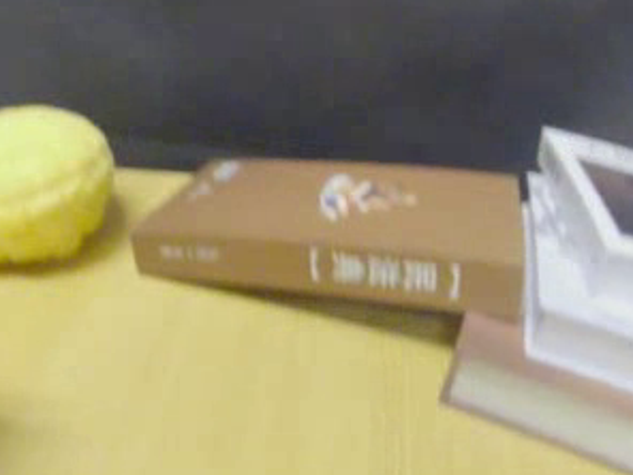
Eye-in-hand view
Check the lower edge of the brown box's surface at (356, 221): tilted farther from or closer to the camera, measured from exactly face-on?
closer to the camera
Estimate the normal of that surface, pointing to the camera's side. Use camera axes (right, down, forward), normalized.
(-0.07, -0.91, -0.41)
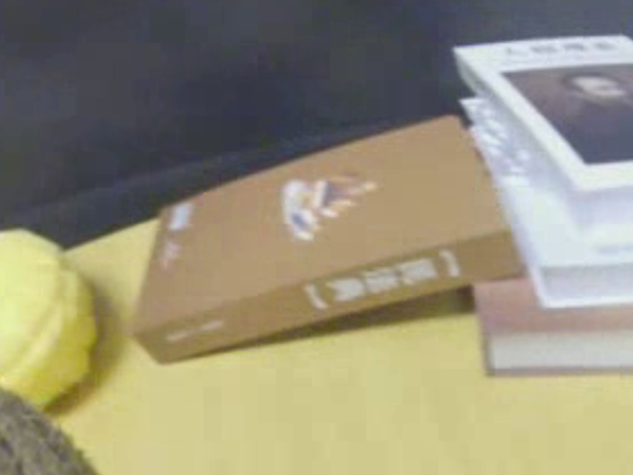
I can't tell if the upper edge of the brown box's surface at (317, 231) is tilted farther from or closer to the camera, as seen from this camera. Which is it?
farther from the camera
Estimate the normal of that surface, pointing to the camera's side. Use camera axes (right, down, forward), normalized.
(-0.40, -0.74, -0.54)
